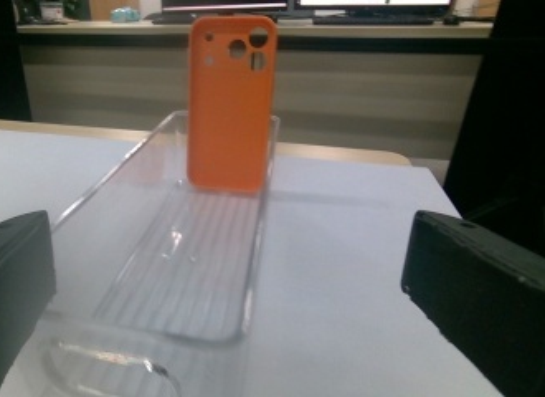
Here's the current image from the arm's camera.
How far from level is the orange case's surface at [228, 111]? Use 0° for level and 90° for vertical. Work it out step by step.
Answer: Normal (right, down, forward): x=-0.02, y=0.27, z=-0.96
Up: x=0.09, y=-0.87, z=-0.48
Result: 77°.
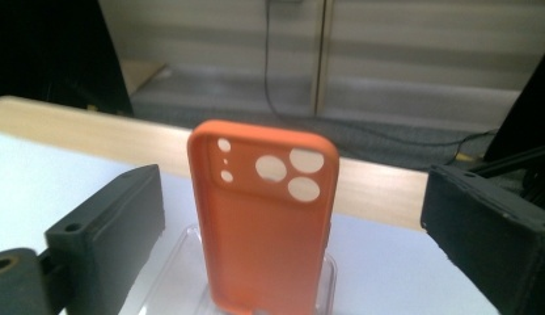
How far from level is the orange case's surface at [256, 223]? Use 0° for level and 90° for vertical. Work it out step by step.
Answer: Normal (right, down, forward): x=-0.23, y=0.50, z=-0.84
Up: x=-0.03, y=-0.73, z=-0.69
Result: 77°.
